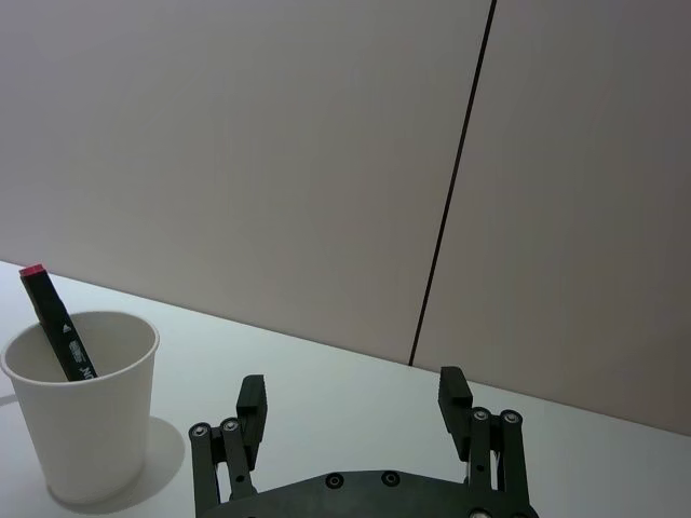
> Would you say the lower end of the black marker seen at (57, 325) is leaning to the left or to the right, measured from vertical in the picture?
To the right.
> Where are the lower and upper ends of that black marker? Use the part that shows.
(83, 382) and (30, 266)
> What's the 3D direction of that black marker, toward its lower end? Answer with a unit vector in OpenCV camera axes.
(0.33, 0.93, 0.14)
